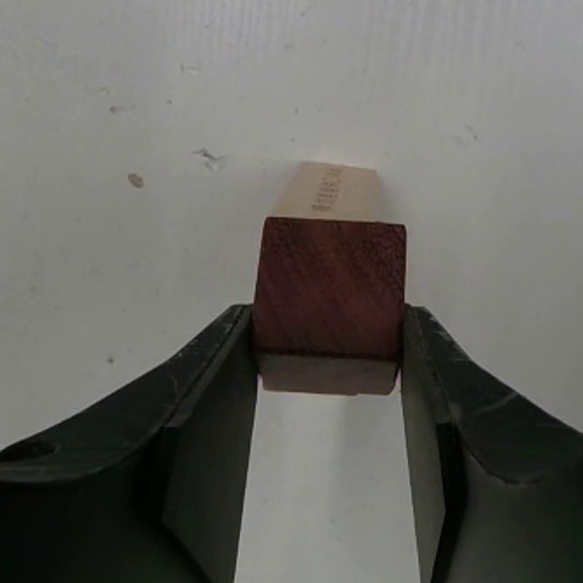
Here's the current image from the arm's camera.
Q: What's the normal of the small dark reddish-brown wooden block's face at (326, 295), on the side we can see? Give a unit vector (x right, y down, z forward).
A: [-0.06, -0.29, -0.95]
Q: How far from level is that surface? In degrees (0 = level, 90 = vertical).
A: 38°
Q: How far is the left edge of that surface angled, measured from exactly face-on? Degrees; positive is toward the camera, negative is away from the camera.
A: 0
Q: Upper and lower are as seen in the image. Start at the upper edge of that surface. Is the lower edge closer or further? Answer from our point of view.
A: closer
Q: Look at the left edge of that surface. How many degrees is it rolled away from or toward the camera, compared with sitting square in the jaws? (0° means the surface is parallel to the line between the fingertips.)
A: 2° toward
